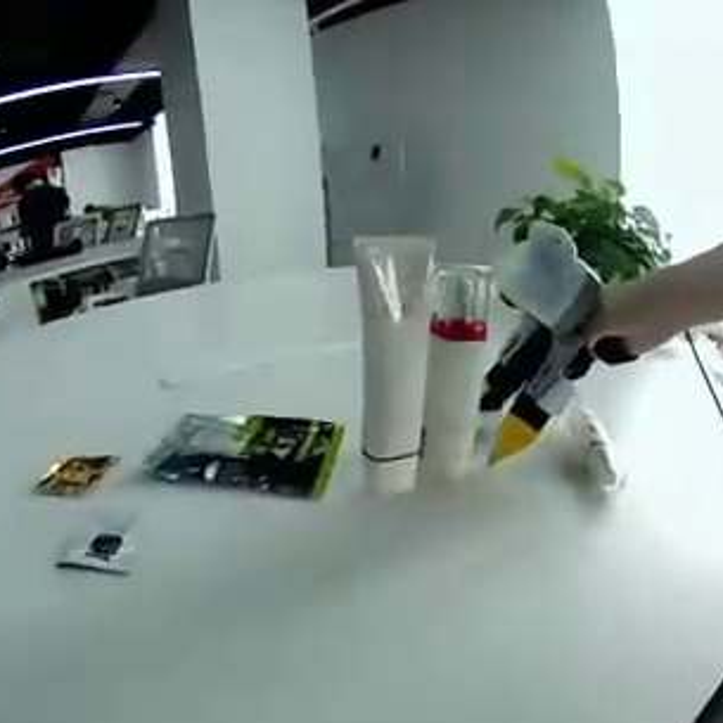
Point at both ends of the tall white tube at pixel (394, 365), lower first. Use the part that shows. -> (388, 495) and (393, 235)
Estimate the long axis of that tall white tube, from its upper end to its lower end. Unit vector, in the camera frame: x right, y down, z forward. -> (-0.01, 0.94, 0.33)
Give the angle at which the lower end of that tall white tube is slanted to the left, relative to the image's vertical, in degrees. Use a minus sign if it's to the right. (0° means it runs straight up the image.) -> 1
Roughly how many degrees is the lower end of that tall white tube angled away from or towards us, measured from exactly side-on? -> Away by 21 deg
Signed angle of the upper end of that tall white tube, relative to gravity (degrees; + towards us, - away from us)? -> -1
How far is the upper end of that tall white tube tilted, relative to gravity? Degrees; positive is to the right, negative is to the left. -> -2
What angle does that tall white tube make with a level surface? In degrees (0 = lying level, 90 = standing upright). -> 88 deg
